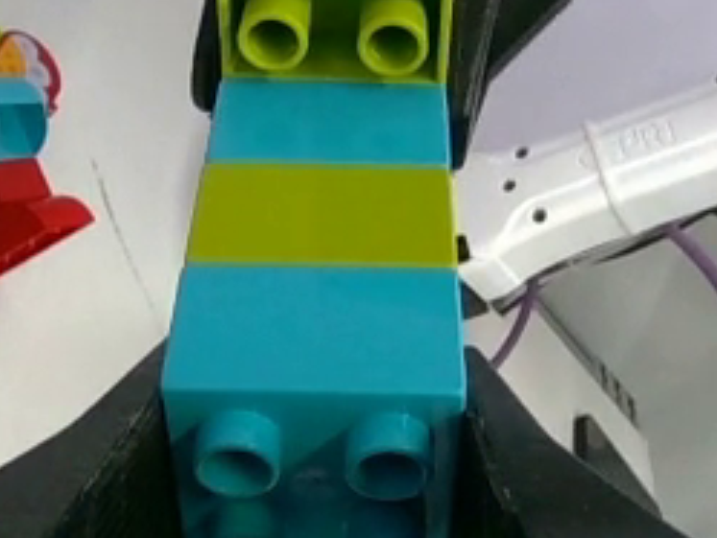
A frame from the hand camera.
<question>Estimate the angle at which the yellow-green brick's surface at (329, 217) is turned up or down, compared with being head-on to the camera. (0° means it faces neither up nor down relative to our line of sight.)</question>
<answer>47° up</answer>
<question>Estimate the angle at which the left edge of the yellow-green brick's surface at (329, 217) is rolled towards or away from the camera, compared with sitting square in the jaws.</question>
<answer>1° away</answer>
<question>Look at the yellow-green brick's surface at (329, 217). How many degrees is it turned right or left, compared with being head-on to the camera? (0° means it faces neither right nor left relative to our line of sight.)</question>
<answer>3° left</answer>
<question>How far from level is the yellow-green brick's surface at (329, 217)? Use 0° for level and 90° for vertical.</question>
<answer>55°</answer>
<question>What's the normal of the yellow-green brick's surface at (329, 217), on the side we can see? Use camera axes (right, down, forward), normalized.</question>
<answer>(-0.01, -0.70, -0.71)</answer>
